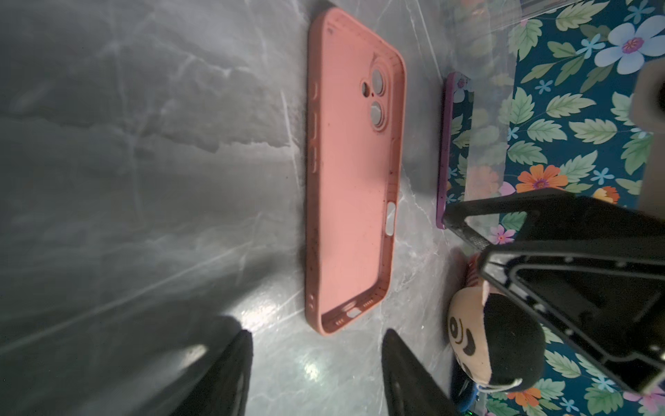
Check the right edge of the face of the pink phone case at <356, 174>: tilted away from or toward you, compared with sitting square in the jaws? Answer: Away.
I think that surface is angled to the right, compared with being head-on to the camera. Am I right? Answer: Yes.
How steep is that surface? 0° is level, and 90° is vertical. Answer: 1°.
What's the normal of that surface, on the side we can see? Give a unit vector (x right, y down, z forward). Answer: (0.73, 0.11, -0.68)
